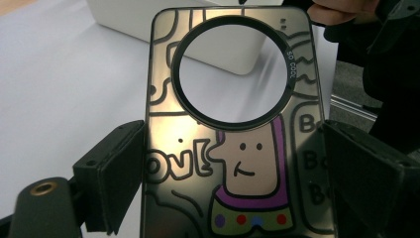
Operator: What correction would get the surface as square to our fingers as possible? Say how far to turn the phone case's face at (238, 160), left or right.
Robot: turn it right by 1°
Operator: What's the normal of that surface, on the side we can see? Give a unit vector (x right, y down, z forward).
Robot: [-0.02, -0.23, -0.97]
